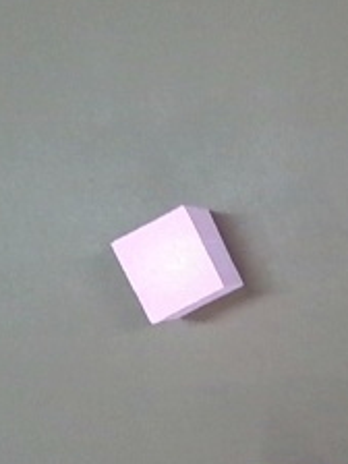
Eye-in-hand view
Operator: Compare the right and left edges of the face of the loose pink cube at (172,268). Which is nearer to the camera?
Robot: right
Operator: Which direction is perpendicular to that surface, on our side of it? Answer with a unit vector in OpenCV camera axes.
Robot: x=-0.31, y=-0.02, z=-0.95
